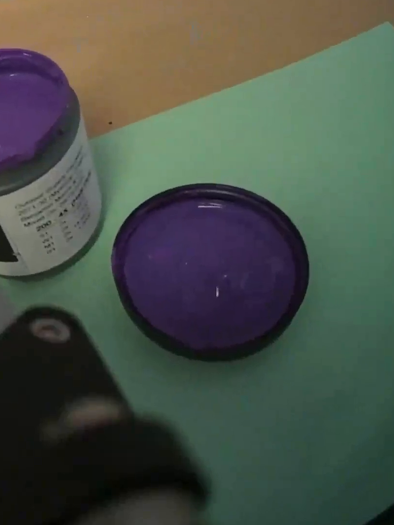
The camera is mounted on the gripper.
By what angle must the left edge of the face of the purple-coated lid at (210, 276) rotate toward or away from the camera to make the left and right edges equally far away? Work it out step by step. Normal (right, down, forward): [0.02, -0.48, -0.87]
Result: turn it 2 degrees away from the camera
